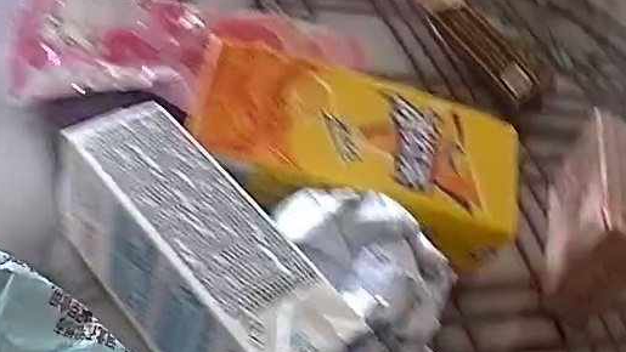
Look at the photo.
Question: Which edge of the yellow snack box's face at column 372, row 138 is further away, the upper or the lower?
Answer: the upper edge

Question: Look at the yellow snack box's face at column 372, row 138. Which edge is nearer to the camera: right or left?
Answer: the left edge

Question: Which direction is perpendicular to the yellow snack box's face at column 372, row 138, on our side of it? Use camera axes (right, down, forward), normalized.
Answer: [0.21, -0.50, -0.84]

